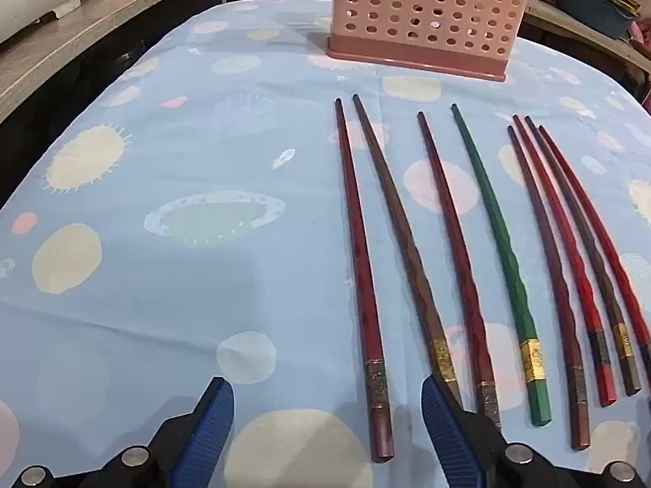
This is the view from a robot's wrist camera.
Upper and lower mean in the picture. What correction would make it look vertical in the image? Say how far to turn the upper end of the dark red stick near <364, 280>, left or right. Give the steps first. Ends: upper <337, 99>; lower <384, 462>
Result: Turn it 7° right.
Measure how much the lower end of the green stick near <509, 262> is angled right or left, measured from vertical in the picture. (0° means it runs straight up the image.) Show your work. Ends: lower <541, 426>; upper <452, 104>
Result: 15° right.
